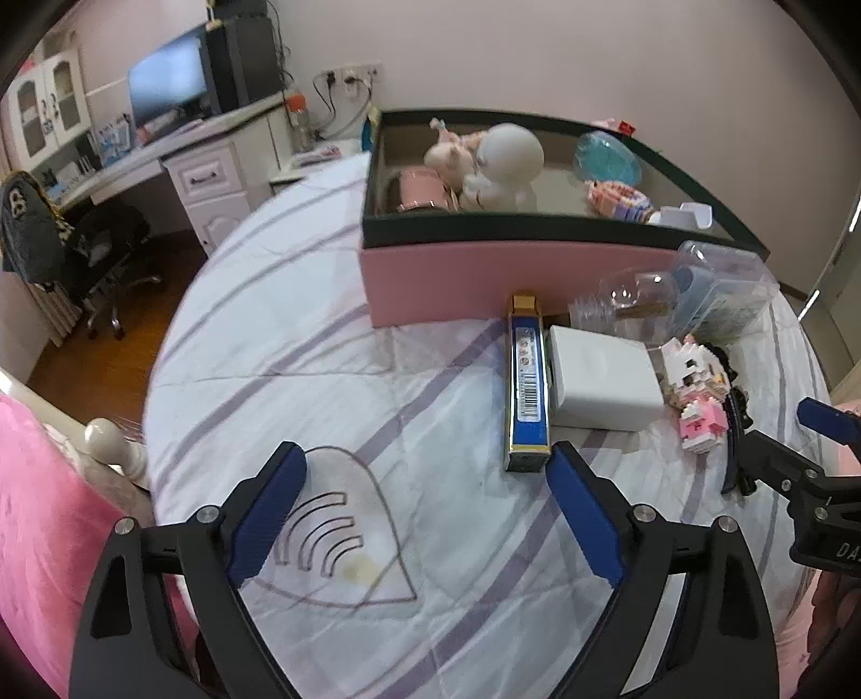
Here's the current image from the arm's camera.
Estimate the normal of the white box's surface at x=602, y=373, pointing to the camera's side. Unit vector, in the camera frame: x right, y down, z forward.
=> [0.03, -0.62, -0.78]
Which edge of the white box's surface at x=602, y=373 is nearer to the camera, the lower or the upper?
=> The lower edge
